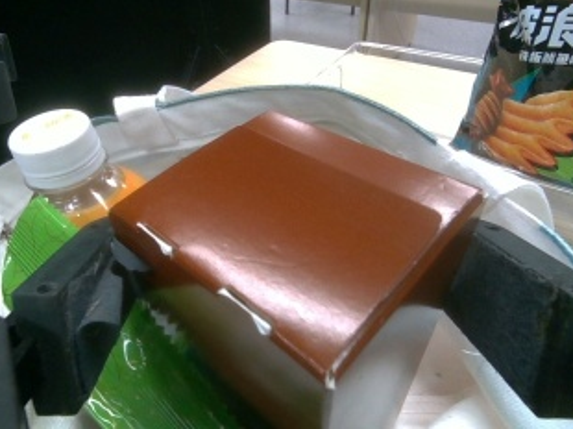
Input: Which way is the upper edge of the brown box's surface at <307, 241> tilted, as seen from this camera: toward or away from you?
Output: away
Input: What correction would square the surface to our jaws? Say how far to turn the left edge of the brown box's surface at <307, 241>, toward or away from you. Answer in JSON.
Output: {"turn": "toward", "degrees": 4}
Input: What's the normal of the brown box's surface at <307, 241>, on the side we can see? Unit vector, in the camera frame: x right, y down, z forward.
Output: (0.01, -0.71, -0.70)
